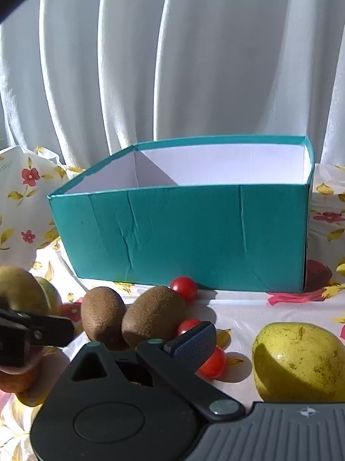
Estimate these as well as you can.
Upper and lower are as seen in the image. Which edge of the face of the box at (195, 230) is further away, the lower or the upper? Lower.
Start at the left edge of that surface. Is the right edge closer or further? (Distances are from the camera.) Closer.
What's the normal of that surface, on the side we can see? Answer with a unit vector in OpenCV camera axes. x=-0.37, y=0.50, z=-0.78
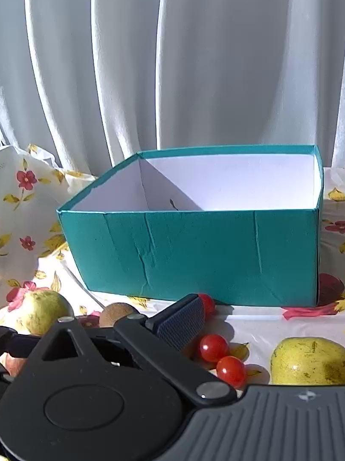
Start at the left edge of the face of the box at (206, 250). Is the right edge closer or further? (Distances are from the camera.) Closer.
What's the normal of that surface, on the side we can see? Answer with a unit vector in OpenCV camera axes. x=-0.36, y=0.51, z=-0.78
